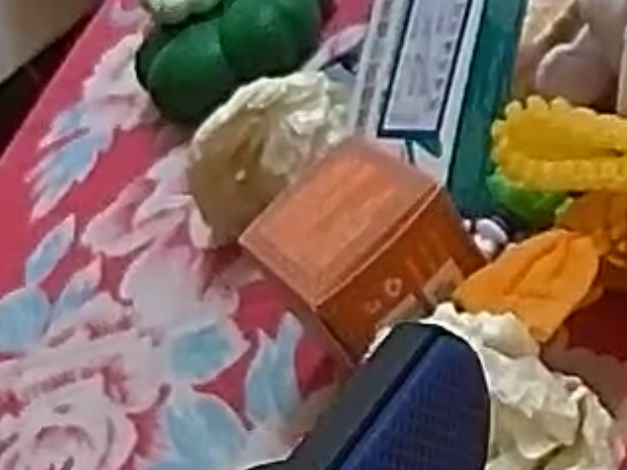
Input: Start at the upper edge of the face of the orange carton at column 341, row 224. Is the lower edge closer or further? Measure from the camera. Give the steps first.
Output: Normal (right, down, forward): (-0.52, -0.68, -0.52)
Result: Closer.
